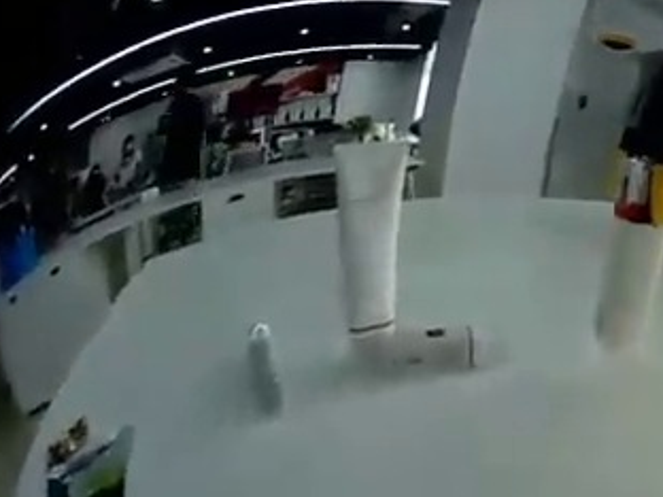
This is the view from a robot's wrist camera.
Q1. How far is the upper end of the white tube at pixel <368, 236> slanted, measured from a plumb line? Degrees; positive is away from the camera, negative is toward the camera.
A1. 1

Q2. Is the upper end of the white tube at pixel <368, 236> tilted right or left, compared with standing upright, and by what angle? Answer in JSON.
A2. {"direction": "none", "degrees": 0}

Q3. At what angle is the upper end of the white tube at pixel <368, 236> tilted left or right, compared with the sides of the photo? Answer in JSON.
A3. {"direction": "right", "degrees": 1}

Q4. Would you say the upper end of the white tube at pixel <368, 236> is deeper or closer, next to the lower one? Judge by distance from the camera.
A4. Closer

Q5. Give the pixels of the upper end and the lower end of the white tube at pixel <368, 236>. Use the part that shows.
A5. <374, 141> and <371, 331>

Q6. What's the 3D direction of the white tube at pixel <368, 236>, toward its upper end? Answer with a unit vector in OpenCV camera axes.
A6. (-0.08, -0.97, -0.23)

